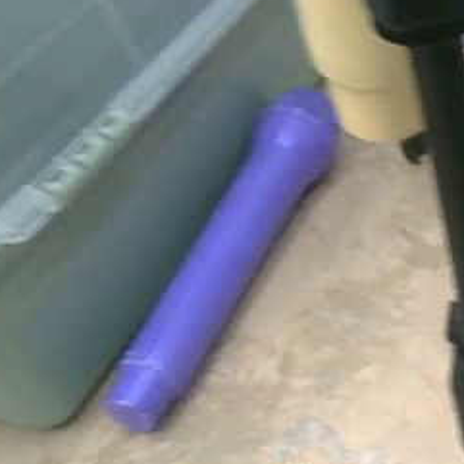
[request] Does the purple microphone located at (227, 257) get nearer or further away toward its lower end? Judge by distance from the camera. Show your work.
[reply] Ends: lower (122, 425); upper (328, 96)
Axis, upper to lower (right, down, forward): (-0.43, 0.70, -0.57)
Result: nearer
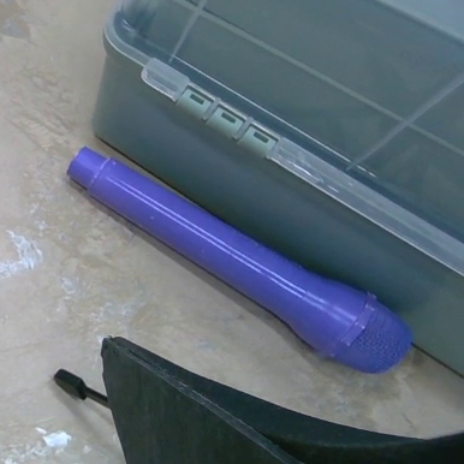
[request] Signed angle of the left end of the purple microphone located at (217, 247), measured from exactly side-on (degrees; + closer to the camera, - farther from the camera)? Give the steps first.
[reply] Ends: left (75, 157); right (399, 362)
Axis, right to left (right, down, forward): (-0.82, -0.56, -0.08)
Result: 5
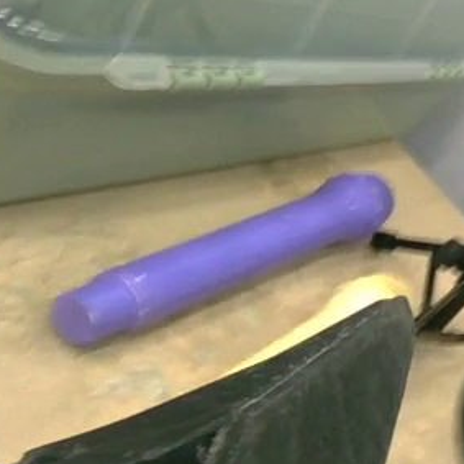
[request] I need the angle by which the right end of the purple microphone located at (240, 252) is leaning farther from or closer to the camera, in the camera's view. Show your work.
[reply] Ends: right (392, 192); left (54, 327)
Axis, left to right (right, down, forward): (0.68, -0.27, 0.68)
Result: farther by 45 deg
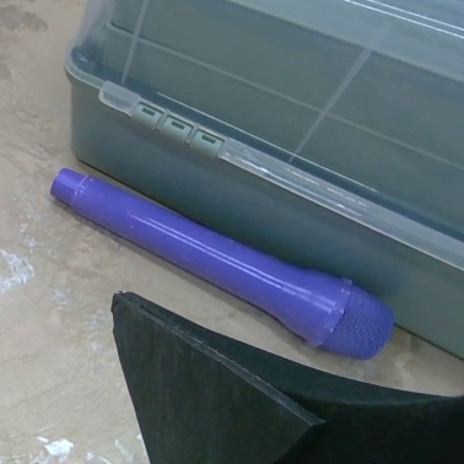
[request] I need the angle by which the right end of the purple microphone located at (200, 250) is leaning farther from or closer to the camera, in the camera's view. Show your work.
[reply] Ends: right (385, 343); left (55, 178)
Axis, left to right (right, down, forward): (0.89, 0.45, 0.00)
Result: closer by 2 deg
